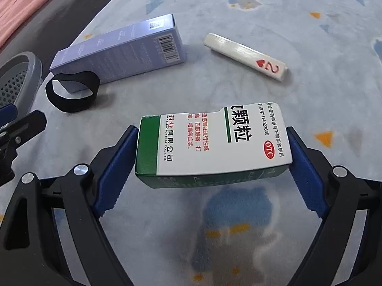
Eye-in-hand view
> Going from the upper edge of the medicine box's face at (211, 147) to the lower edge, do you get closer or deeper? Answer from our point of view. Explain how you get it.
Normal (right, down, forward): [-0.13, -0.38, -0.92]
Result: Closer.
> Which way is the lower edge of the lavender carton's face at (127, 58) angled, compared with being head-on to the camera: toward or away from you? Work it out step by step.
Normal (right, down, forward): [0.16, 0.86, -0.48]
Result: Away from me.
